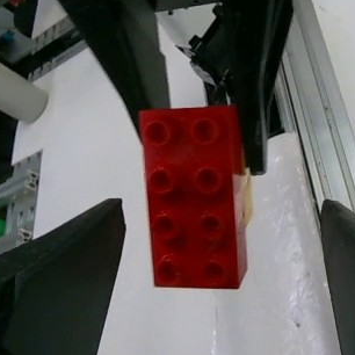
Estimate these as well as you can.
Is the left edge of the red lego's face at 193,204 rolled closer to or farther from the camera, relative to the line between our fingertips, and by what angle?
farther by 7 deg
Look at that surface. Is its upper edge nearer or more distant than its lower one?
nearer
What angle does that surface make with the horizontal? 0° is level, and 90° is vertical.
38 deg
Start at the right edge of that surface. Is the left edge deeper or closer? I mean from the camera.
deeper
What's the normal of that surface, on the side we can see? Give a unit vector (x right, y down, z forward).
x=-0.26, y=0.13, z=-0.96
